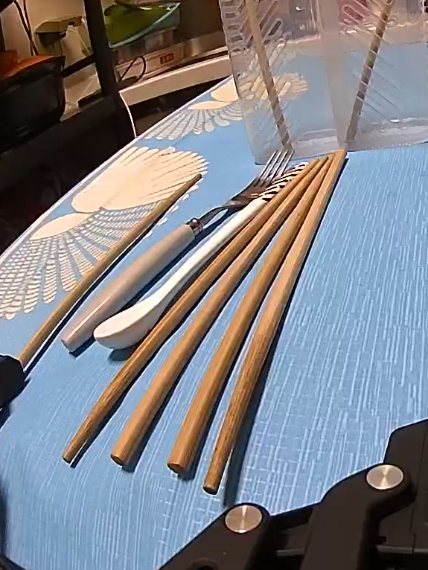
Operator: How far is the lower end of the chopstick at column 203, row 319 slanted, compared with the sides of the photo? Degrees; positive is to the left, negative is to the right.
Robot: 34
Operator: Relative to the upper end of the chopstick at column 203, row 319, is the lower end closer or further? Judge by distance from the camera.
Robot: Closer
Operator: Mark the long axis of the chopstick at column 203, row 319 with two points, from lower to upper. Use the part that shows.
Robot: column 119, row 464 and column 305, row 183
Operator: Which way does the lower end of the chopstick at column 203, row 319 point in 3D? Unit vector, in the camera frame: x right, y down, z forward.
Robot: [-0.46, 0.59, -0.66]
